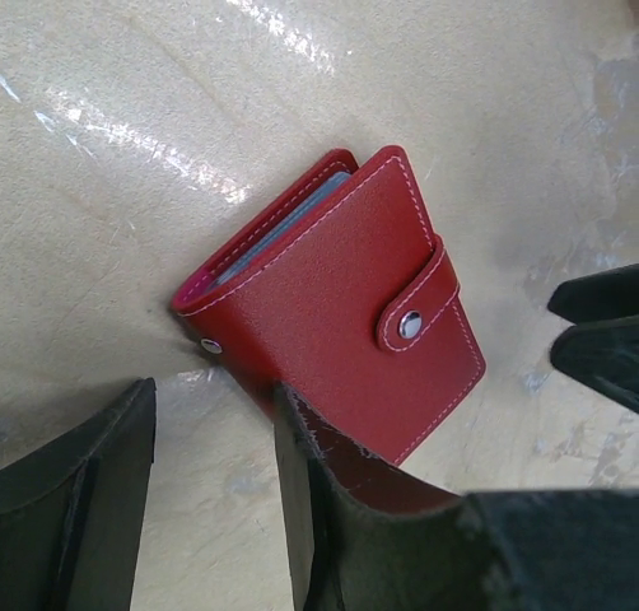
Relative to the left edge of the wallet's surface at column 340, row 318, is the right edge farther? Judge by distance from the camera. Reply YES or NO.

YES

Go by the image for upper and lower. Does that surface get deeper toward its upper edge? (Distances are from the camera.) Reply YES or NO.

NO

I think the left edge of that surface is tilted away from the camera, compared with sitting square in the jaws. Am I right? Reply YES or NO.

NO

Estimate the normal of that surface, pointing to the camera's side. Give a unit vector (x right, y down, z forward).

x=0.55, y=0.29, z=-0.78

